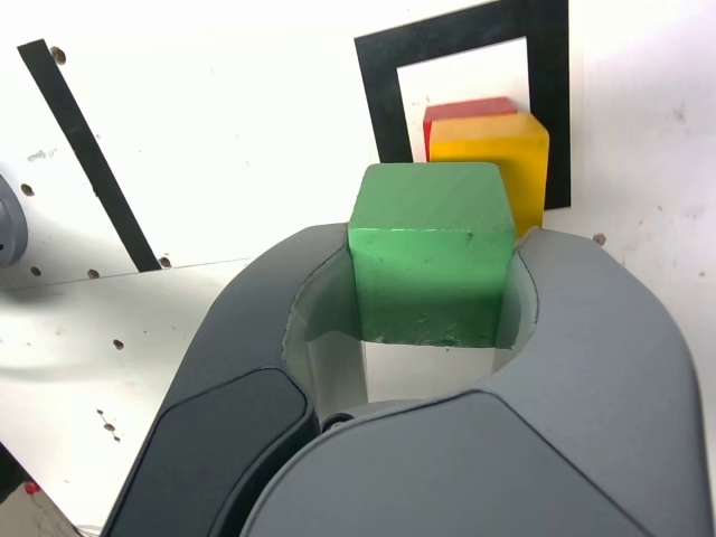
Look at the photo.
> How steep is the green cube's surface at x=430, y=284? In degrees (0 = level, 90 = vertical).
1°.
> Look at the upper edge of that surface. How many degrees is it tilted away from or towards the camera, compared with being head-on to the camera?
Towards the camera by 31°.
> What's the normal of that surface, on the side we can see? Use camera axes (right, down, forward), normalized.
(-0.17, 0.48, -0.86)
